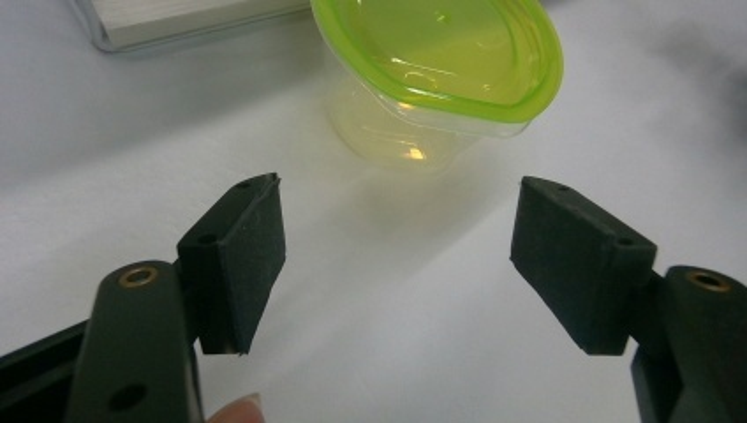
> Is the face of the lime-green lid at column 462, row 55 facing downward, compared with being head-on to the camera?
No
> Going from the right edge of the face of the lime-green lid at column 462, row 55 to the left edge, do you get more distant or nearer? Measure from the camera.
Nearer
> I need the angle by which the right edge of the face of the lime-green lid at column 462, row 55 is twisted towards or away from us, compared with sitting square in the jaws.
Away by 12°
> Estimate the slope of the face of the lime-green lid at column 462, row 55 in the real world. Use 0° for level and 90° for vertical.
8°
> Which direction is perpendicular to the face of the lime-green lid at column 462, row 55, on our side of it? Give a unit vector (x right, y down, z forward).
(0.20, -0.34, -0.92)
